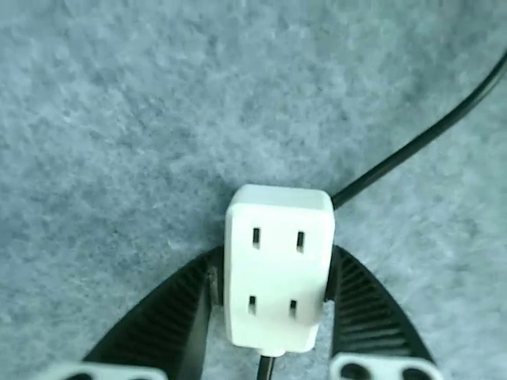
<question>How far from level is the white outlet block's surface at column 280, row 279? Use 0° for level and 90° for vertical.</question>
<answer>9 degrees</answer>
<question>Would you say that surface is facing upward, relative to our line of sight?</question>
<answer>no</answer>
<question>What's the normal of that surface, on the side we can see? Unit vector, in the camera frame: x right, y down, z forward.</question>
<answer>(-0.08, 0.34, -0.94)</answer>
